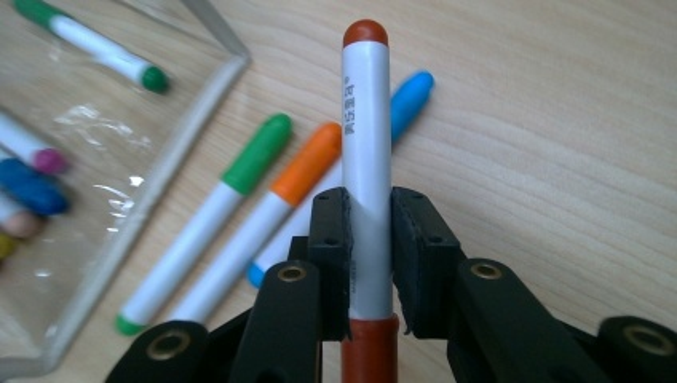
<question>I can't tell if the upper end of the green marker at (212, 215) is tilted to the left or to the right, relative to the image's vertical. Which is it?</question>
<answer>To the right.</answer>
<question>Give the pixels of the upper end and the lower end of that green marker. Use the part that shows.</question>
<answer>(287, 116) and (123, 333)</answer>
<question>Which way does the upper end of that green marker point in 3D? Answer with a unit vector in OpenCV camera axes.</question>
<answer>(0.58, -0.81, 0.09)</answer>
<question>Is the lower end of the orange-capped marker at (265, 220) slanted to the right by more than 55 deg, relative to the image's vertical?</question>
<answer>No.</answer>
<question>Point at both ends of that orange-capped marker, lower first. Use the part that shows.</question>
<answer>(180, 325) and (340, 126)</answer>
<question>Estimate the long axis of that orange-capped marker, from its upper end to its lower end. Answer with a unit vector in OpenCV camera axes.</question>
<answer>(-0.62, 0.78, -0.07)</answer>
